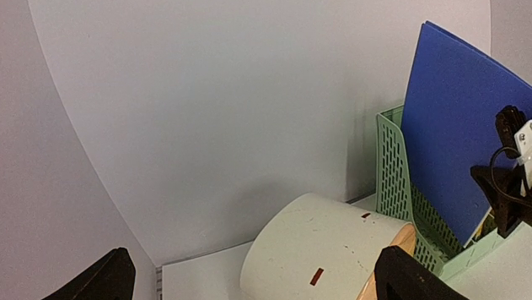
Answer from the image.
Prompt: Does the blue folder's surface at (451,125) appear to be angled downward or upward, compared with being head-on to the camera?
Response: down

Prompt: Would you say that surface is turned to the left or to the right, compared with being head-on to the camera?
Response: left

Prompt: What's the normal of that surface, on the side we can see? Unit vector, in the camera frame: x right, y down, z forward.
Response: [-0.97, 0.21, -0.12]

